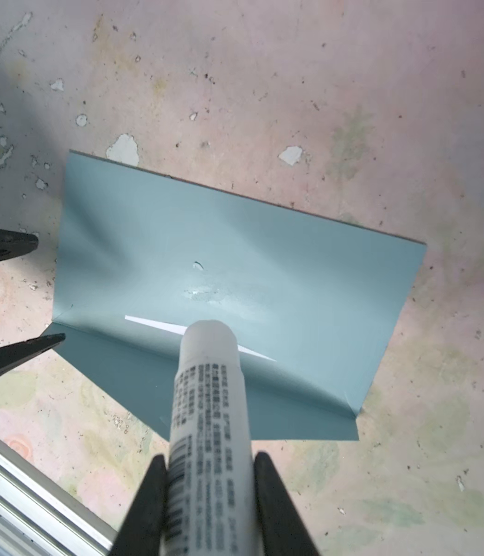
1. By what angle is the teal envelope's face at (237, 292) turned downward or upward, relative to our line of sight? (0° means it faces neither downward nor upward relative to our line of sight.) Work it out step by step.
Normal (right, down, forward): [-0.05, 0.21, -0.98]
Result: 15 deg downward
